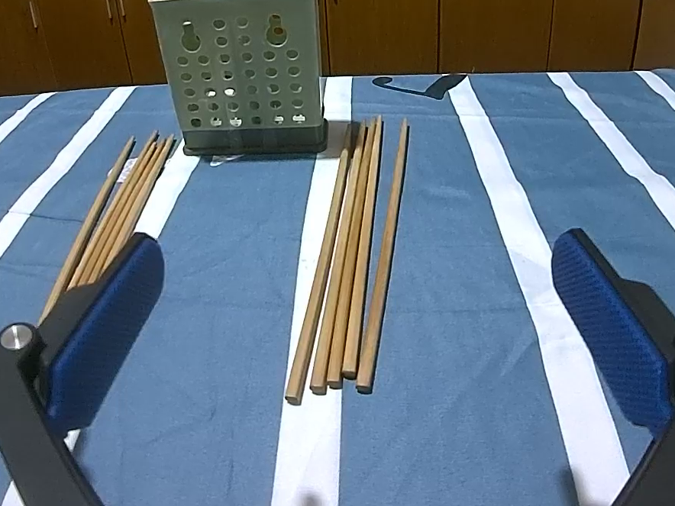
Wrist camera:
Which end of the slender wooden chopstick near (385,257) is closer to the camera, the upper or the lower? the lower end
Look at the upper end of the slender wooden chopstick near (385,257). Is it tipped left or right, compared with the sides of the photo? right
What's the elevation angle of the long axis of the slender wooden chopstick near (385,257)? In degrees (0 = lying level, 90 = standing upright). 0 degrees
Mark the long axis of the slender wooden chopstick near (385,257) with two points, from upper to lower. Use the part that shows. (406,120) and (361,393)
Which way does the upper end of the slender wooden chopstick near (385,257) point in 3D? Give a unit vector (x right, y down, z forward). x=0.19, y=-0.69, z=0.69
